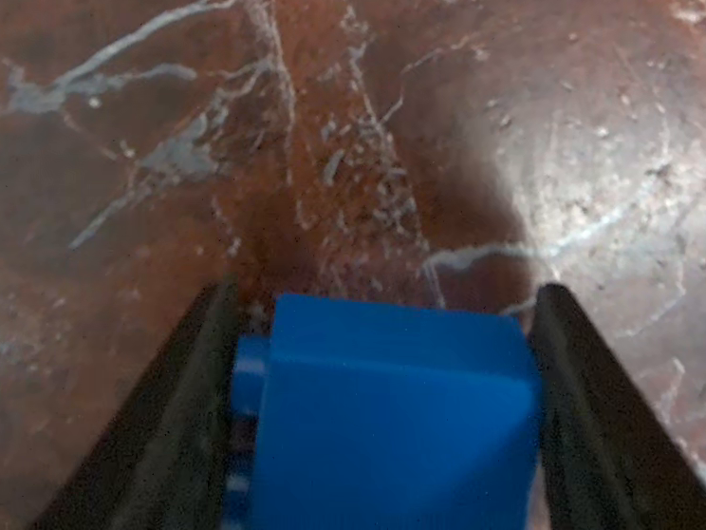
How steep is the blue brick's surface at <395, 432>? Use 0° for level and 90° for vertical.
4 degrees
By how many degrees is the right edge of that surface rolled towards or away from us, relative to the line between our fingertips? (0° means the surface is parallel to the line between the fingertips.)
1 degree towards
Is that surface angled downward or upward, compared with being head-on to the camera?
down
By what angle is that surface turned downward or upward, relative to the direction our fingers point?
24 degrees up
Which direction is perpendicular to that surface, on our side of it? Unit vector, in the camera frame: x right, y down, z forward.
[-0.05, 0.45, -0.89]
